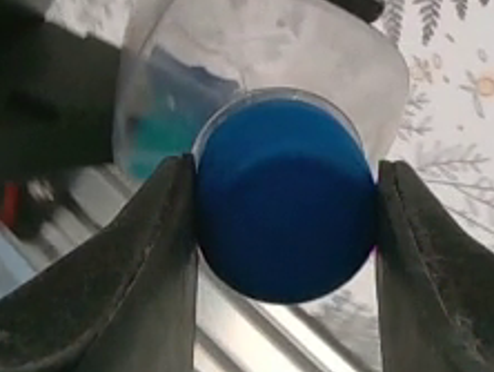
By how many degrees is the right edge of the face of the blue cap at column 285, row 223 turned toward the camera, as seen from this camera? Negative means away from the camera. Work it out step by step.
Normal (right, down, forward): x=0.03, y=0.30, z=-0.95
Result: -4
